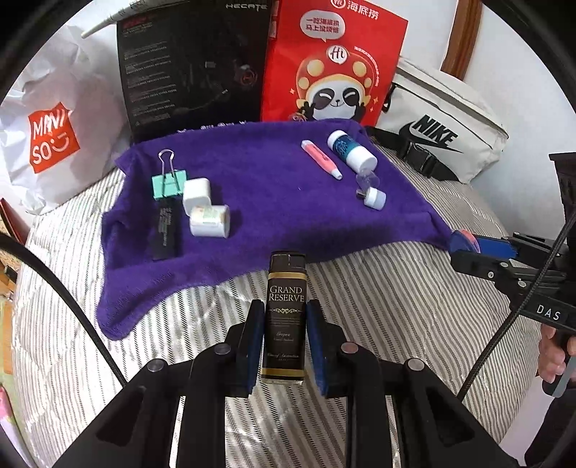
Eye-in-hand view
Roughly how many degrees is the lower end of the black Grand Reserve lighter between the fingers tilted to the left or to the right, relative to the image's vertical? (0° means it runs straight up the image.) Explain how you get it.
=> Ends: lower 280,384; upper 290,251
Result: Left by 4°
